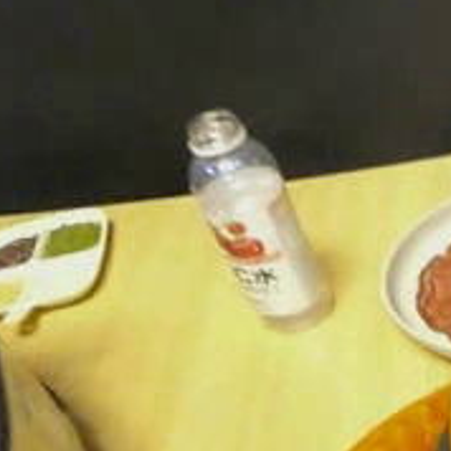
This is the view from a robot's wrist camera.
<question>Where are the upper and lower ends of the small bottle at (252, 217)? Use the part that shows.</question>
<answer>(208, 111) and (301, 321)</answer>
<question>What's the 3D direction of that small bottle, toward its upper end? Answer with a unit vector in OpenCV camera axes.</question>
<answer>(-0.33, -0.84, -0.43)</answer>
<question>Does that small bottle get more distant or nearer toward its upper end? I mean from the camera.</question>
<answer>Nearer.</answer>
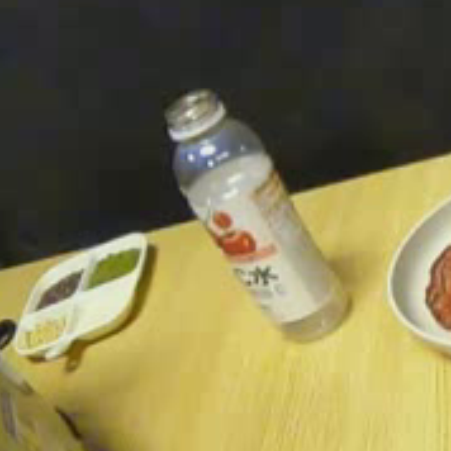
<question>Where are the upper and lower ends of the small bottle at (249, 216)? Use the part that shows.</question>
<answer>(185, 95) and (324, 333)</answer>
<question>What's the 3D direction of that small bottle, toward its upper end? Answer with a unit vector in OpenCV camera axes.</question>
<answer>(-0.47, -0.82, -0.31)</answer>
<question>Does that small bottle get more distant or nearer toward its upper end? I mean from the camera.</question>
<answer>Nearer.</answer>
